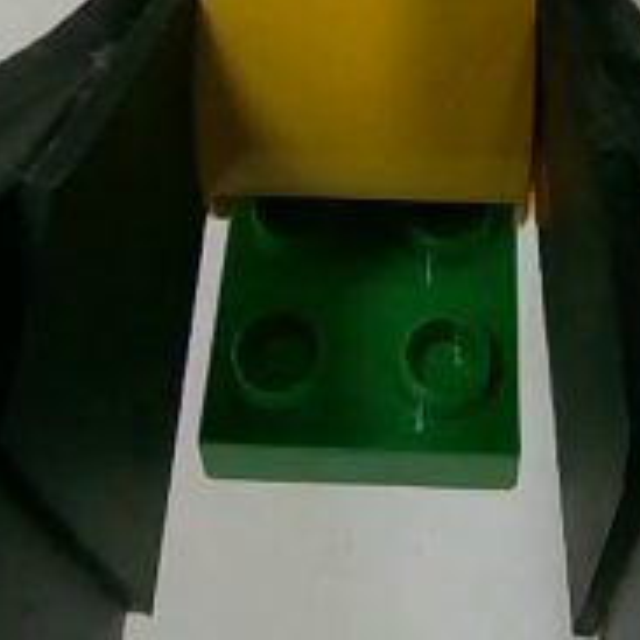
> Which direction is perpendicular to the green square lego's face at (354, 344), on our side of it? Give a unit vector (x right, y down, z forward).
[-0.09, -0.04, -1.00]
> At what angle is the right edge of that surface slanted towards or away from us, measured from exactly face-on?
towards us by 4 degrees
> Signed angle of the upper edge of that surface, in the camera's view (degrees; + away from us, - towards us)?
1
